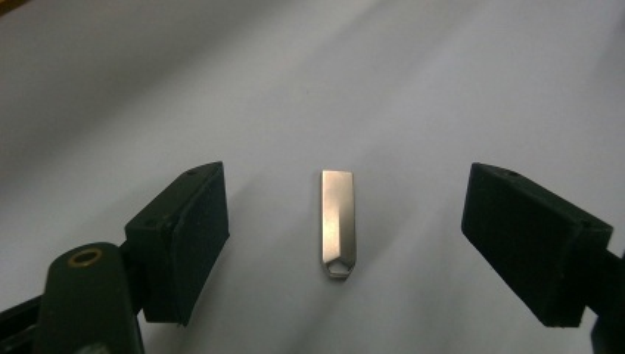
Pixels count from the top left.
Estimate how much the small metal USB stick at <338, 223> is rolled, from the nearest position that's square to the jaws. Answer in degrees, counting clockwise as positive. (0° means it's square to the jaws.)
-1
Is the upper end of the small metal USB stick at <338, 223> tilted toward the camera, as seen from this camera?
no
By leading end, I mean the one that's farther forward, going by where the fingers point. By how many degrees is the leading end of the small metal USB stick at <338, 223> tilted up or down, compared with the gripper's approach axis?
51 deg up
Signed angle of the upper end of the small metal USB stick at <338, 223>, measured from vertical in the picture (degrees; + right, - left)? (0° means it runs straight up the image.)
-2
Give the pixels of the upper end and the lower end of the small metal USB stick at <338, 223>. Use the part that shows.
<335, 169> and <340, 279>
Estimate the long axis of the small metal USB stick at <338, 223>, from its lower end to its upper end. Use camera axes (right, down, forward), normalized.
(-0.01, -0.93, 0.37)
